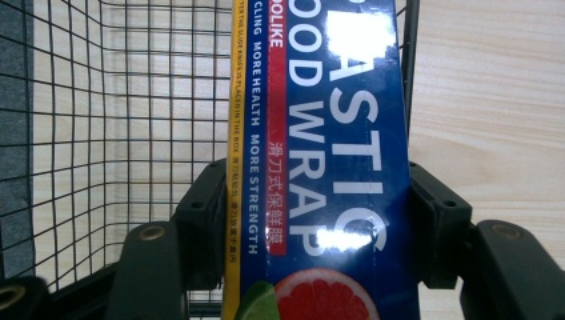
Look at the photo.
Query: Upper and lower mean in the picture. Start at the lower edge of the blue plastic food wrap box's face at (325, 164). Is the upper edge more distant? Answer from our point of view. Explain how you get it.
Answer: Normal (right, down, forward): x=0.05, y=-0.17, z=-0.98
Result: yes
